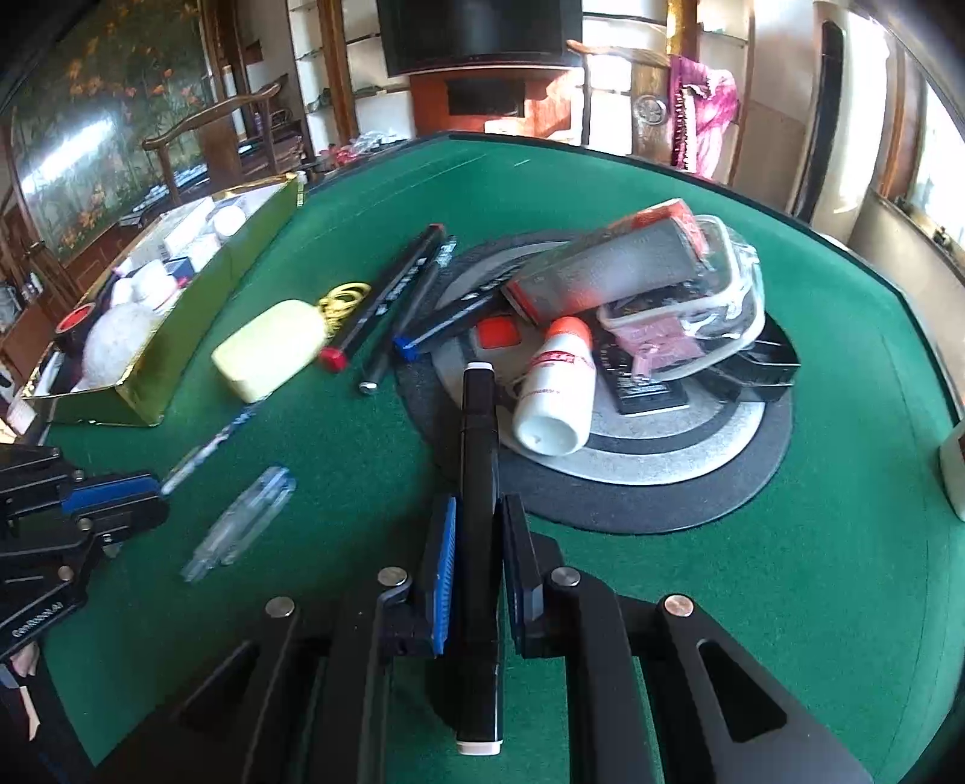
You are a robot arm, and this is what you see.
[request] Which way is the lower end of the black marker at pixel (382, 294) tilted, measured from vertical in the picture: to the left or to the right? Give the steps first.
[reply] Ends: lower (327, 368); upper (441, 224)
Result: Left.
